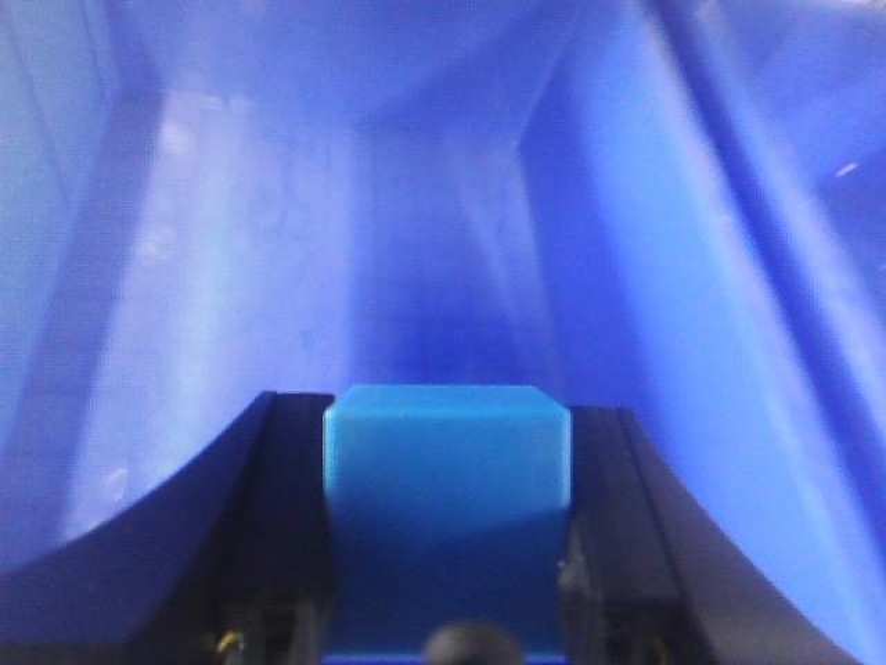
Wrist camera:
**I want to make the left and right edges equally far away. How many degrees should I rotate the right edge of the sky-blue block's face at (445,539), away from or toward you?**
Turn it toward me by 5°.

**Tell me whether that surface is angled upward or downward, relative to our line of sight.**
Downward.

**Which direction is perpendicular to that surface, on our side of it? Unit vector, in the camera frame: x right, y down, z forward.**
x=0.08, y=0.15, z=-0.98

